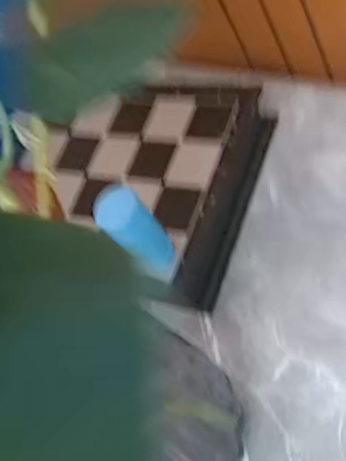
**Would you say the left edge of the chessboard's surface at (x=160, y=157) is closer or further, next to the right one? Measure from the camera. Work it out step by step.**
Normal (right, down, forward): (-0.41, -0.51, -0.75)
Result: further

